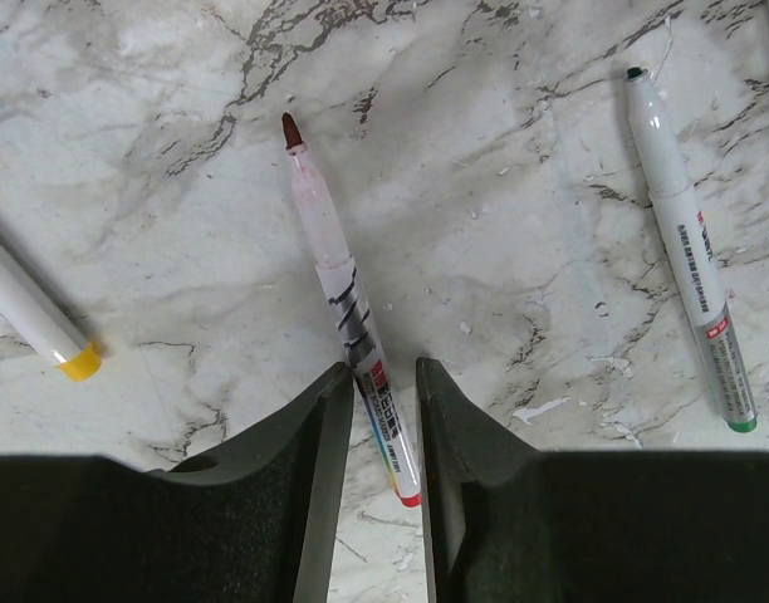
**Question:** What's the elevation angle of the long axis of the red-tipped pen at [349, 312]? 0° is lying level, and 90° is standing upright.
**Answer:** 4°

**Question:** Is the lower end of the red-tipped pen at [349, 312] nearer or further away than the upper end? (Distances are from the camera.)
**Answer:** further away

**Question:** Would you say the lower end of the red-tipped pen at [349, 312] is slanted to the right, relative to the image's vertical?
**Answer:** yes

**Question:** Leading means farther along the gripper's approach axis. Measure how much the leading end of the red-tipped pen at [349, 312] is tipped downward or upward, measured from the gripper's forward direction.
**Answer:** up by 70°

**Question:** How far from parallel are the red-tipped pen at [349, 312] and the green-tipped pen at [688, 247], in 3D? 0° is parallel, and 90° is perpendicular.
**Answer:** 18°

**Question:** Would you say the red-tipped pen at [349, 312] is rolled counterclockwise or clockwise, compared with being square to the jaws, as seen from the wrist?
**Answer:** CCW

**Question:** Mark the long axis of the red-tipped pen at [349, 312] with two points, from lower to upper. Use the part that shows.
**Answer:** [416, 507] and [282, 114]

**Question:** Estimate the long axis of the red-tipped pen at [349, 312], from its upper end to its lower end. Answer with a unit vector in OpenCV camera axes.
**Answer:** (0.25, 0.85, 0.46)

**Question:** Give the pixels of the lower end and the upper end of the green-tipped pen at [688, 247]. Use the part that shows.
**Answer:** [745, 432] and [631, 67]

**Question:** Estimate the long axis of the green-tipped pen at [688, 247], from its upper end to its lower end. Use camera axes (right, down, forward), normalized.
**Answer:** (0.53, 0.72, 0.44)

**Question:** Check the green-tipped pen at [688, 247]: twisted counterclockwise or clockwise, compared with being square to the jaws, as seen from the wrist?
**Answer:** CCW

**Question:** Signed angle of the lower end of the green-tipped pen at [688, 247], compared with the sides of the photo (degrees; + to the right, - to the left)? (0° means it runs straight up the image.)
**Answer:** 17

